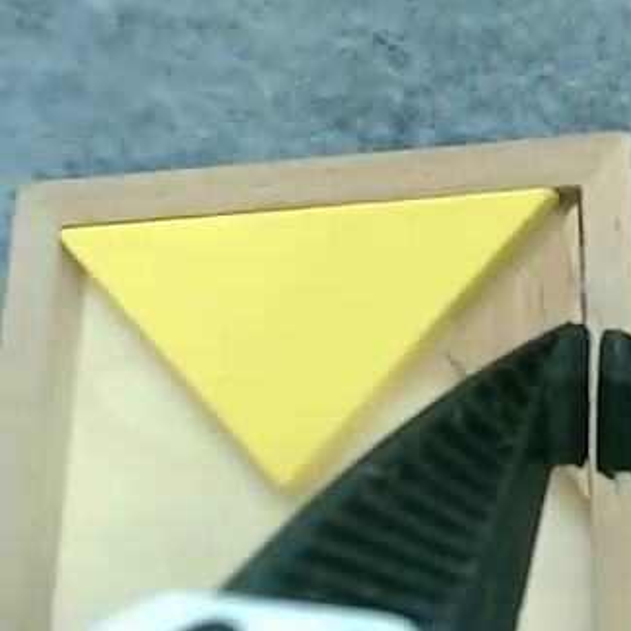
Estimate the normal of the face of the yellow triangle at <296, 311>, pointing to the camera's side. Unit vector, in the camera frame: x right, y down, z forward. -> (-0.48, -0.12, -0.87)
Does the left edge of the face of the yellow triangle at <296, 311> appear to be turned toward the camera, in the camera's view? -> No
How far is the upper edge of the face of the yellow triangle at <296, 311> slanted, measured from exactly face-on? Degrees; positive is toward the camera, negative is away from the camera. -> -8
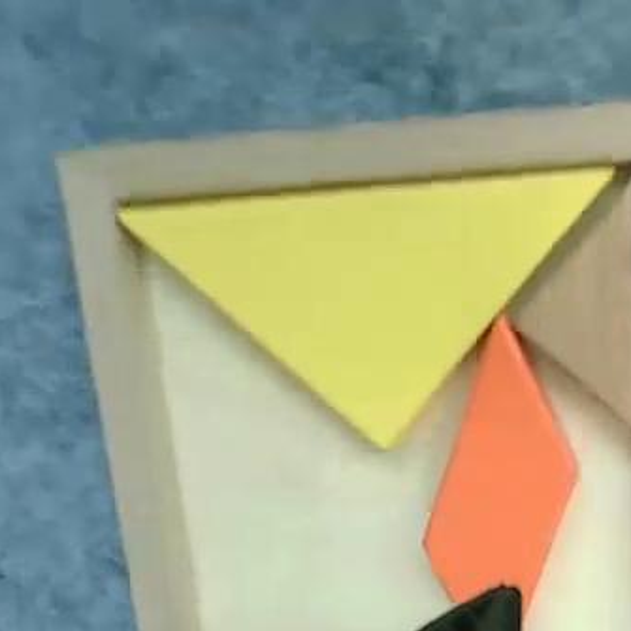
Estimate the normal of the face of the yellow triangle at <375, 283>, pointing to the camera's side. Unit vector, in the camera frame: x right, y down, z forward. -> (-0.39, 0.05, -0.92)
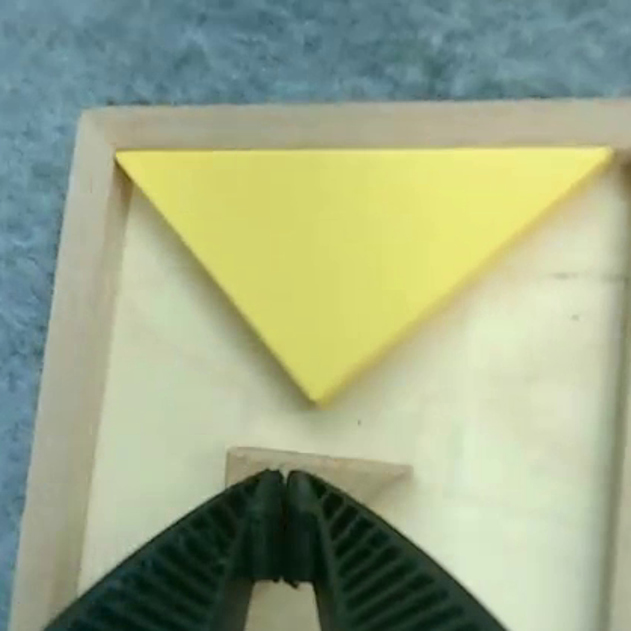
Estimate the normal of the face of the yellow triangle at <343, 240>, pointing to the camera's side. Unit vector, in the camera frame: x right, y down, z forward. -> (-0.25, -0.18, -0.95)
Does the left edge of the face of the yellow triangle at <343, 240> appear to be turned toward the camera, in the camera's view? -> No
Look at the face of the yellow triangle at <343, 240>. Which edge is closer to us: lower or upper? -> Lower
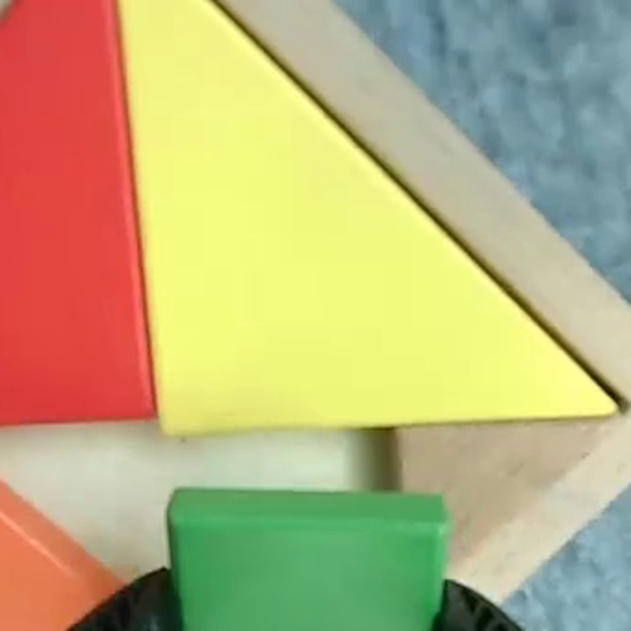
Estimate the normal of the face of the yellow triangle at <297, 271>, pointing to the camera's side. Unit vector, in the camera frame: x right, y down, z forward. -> (0.06, 0.12, -0.99)
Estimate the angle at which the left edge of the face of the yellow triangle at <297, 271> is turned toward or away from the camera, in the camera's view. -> Toward by 2 degrees
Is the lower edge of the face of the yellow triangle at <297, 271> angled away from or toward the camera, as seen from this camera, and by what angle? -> Away by 4 degrees
